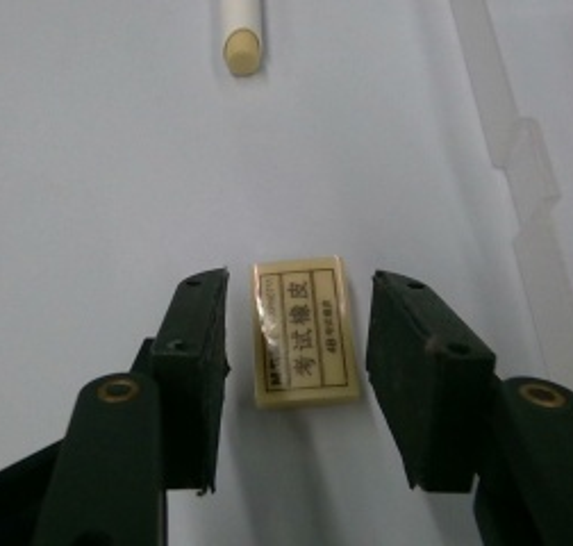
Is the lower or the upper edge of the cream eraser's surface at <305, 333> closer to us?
the lower edge

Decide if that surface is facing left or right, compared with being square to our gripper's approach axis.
left

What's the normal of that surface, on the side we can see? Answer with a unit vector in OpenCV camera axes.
(-0.04, -0.37, -0.93)

